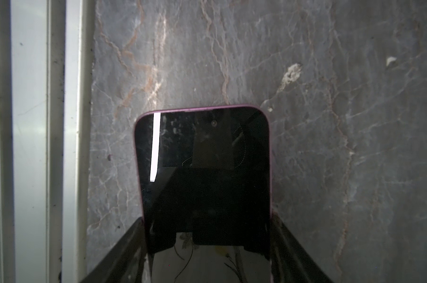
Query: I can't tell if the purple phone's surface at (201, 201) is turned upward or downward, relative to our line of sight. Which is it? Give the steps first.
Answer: Normal (right, down, forward): (0.04, 0.16, -0.99)
Result: Downward.
